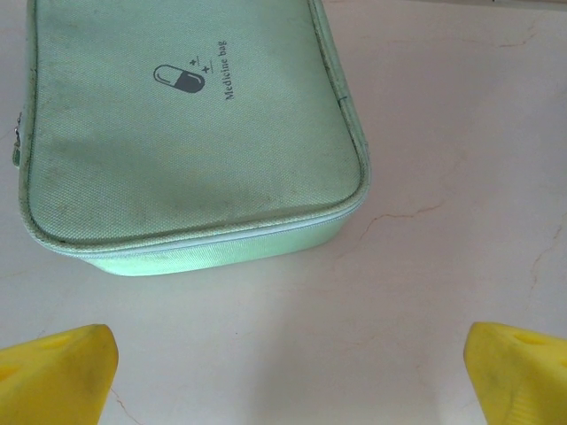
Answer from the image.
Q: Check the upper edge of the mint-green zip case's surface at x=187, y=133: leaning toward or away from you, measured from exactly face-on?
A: away
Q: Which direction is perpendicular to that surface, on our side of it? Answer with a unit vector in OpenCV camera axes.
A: x=0.09, y=-0.35, z=-0.93
